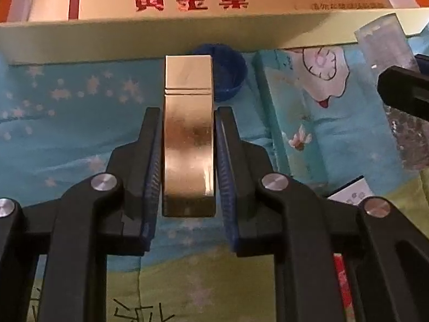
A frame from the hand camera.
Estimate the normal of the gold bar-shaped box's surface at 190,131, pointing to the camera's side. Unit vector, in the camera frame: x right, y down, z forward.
[0.04, -0.12, -0.99]
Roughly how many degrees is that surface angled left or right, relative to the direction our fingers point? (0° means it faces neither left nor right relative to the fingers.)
Left by 4°
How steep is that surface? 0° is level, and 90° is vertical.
16°
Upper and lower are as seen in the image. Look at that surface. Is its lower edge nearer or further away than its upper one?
Nearer
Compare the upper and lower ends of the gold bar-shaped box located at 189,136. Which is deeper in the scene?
The upper end
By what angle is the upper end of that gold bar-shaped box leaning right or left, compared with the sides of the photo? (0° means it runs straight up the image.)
Left by 2°
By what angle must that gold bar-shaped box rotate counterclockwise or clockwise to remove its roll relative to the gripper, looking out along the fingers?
Turn it clockwise by 3°
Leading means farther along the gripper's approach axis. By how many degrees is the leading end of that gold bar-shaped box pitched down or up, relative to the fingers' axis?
Up by 46°
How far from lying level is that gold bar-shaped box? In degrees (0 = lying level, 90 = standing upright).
12°
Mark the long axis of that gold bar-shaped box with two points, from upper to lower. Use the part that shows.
186,55 and 192,217
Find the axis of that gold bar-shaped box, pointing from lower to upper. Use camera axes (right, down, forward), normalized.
[-0.06, -0.99, 0.10]
